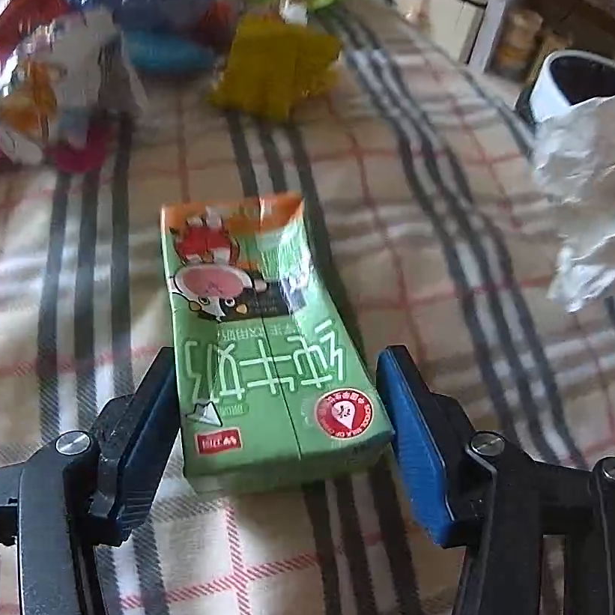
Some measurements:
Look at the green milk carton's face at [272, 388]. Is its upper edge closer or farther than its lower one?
Farther

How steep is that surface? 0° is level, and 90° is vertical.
12°

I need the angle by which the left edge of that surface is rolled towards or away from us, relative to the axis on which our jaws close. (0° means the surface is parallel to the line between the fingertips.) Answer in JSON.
{"direction": "towards", "degrees": 2}

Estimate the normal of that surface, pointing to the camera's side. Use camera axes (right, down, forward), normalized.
x=0.10, y=-0.66, z=-0.74

